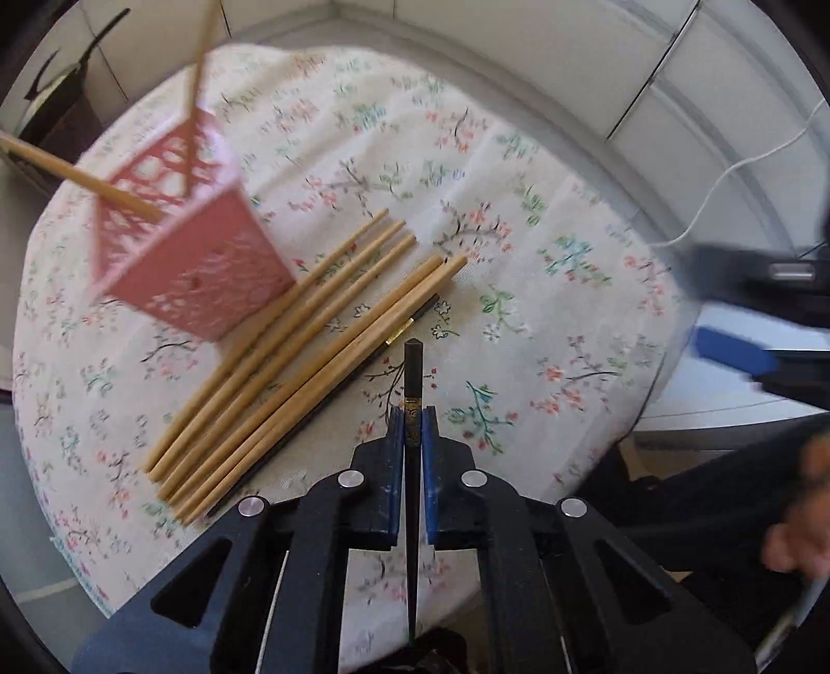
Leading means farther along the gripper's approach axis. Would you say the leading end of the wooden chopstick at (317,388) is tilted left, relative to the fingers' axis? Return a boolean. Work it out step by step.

Ends: right (464,255); left (180,523)
Axis, left to right (right, down, forward): [0.71, -0.67, 0.23]
Fingers: [-0.01, -0.26, 0.97]
Result: false

